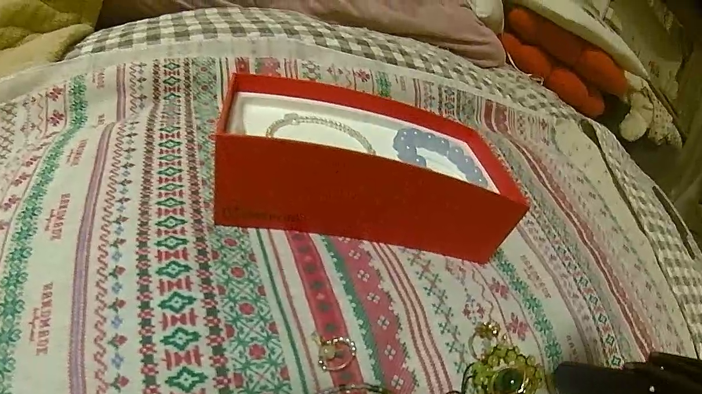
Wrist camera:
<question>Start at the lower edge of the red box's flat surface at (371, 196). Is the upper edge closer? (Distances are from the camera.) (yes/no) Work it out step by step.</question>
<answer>Normal (right, down, forward): [0.15, 0.60, -0.79]
Result: yes</answer>
